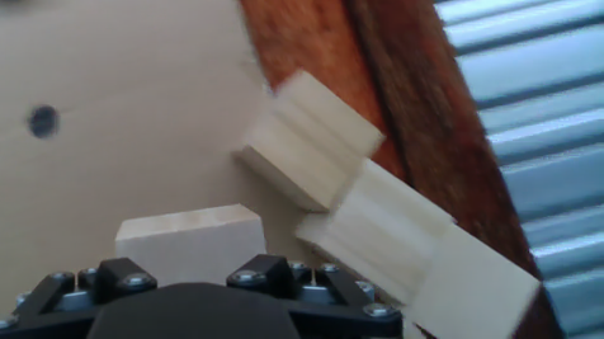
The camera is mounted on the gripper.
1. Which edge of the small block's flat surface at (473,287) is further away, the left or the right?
Right.
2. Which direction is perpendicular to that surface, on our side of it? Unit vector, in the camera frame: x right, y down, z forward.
[0.16, -0.01, -0.99]
